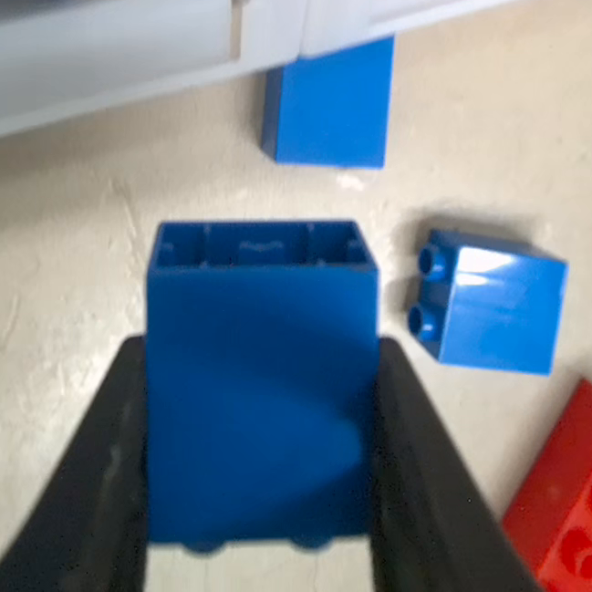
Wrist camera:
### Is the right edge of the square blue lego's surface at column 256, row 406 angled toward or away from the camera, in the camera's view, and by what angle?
Away from the camera by 2 degrees

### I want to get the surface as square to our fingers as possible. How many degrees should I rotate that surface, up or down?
Turn it down by 26 degrees

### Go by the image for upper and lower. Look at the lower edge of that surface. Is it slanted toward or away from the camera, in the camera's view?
Away from the camera

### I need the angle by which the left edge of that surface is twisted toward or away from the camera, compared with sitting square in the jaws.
Toward the camera by 2 degrees

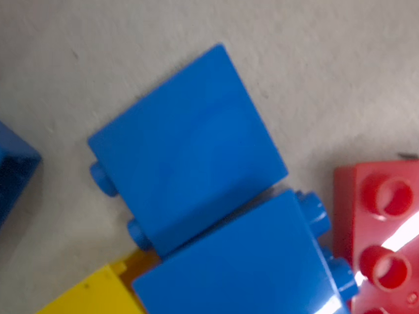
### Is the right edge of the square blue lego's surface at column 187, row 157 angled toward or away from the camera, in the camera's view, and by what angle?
Toward the camera by 10 degrees

